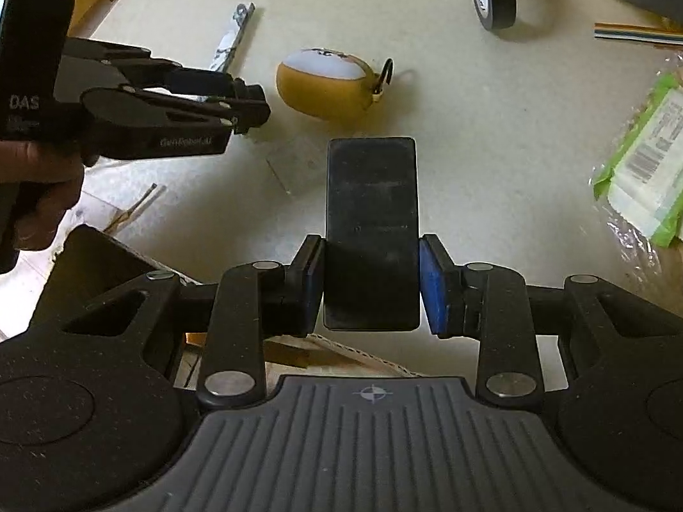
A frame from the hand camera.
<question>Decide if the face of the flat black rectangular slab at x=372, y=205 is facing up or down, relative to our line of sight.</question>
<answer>Up</answer>
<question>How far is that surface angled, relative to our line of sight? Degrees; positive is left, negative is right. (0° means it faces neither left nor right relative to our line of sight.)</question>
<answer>3</answer>
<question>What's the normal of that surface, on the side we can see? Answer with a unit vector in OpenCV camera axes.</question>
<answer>(-0.10, -0.25, -0.96)</answer>
